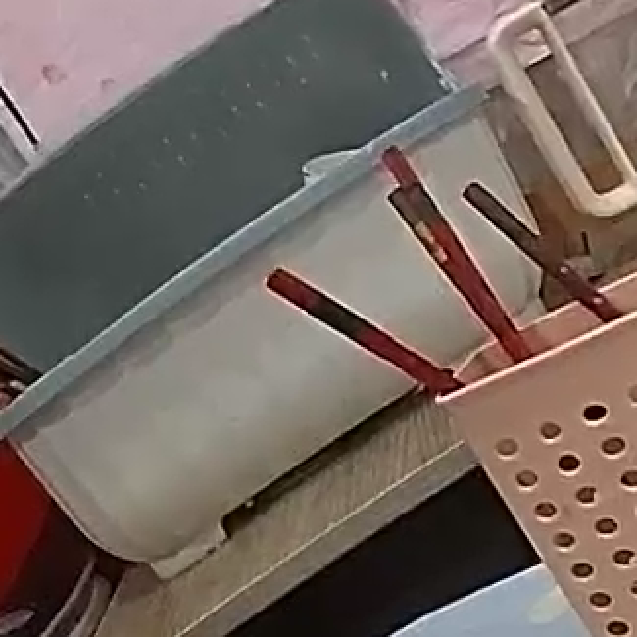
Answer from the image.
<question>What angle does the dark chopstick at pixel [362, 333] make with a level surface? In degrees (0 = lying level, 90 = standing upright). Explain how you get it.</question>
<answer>Ends: left [269, 274]; right [456, 392]
Axis, right to left (right, down, forward): (-0.84, -0.53, -0.10)
Up: (-0.54, -0.84, -0.09)
Result: 66 degrees</answer>
